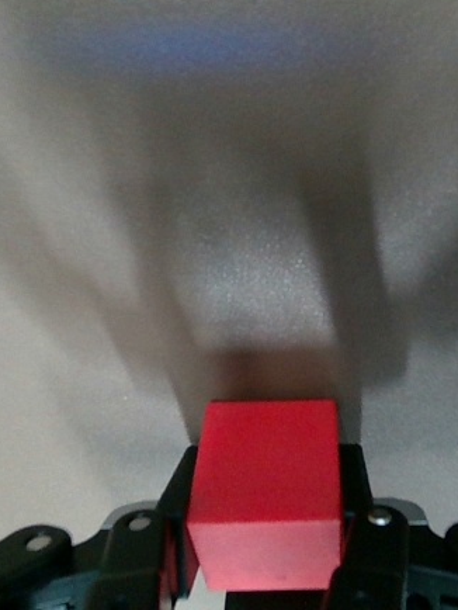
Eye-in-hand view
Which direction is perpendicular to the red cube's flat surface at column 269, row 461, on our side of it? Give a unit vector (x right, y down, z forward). x=-0.12, y=-0.78, z=-0.62
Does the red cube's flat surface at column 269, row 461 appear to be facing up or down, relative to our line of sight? up
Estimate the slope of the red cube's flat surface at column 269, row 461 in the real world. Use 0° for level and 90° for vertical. 88 degrees
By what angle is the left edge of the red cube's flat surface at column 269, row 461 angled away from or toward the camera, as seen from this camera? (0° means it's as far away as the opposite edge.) 6 degrees away from the camera
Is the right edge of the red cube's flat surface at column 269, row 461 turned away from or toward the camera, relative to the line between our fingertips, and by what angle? 2 degrees toward the camera
